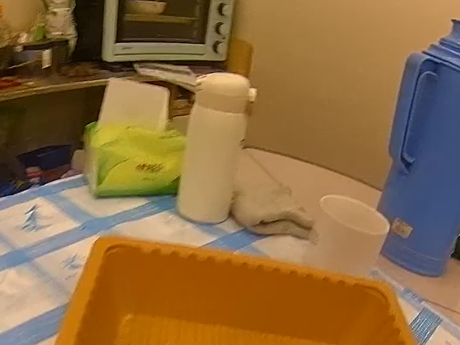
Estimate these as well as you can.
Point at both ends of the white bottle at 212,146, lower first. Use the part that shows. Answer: 199,221 and 224,72
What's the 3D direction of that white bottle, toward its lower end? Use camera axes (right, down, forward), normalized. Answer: (-0.19, 0.92, 0.34)
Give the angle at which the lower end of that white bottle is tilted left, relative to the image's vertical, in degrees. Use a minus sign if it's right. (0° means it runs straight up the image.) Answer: 10
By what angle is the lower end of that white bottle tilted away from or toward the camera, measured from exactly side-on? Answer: away by 18 degrees
